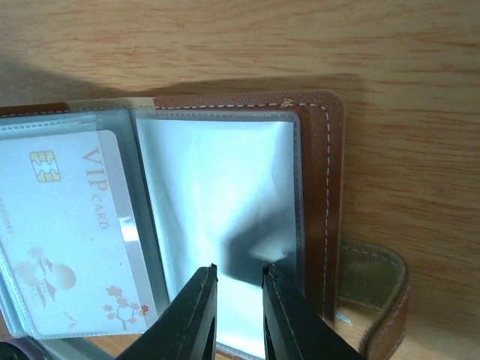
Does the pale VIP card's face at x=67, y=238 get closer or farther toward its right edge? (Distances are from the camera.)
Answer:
closer
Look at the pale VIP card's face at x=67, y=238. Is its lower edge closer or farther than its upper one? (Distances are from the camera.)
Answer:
farther
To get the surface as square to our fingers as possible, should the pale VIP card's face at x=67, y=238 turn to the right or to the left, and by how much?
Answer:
turn it 7° right
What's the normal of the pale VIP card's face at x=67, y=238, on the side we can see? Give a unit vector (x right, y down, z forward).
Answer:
[-0.13, 0.30, -0.94]
